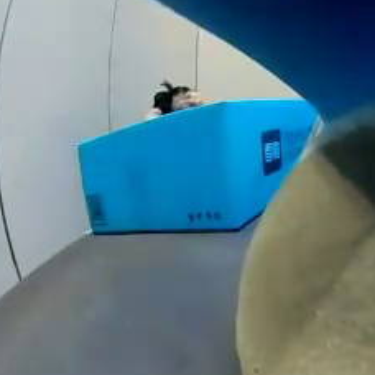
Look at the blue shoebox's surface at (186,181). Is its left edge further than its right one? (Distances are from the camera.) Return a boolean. true
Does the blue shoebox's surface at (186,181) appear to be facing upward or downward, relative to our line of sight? down
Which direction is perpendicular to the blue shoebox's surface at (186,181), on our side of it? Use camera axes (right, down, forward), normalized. x=-0.60, y=0.27, z=-0.75
